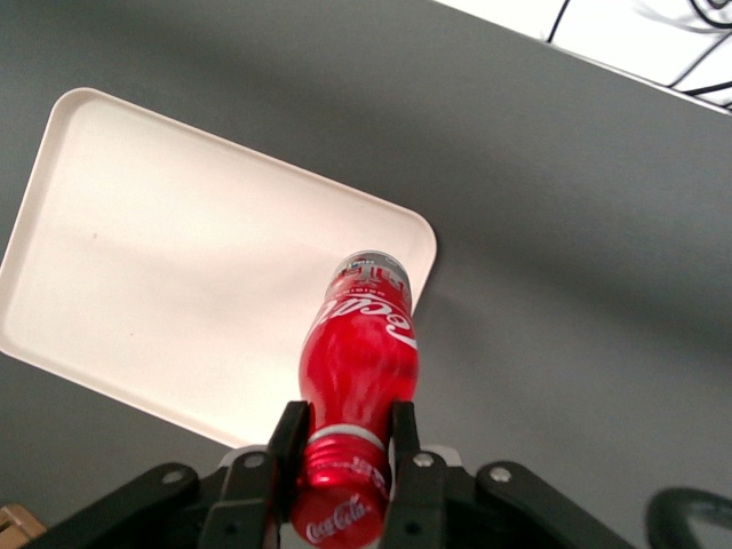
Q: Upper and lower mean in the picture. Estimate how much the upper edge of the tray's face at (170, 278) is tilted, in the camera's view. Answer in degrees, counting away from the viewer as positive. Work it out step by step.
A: Normal (right, down, forward): x=-0.05, y=0.04, z=-1.00
Result: -3
